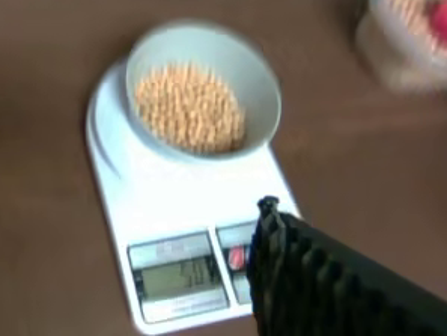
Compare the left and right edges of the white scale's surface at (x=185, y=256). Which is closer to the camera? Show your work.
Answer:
Normal (right, down, forward): (0.40, -0.25, -0.88)
Result: The left edge.
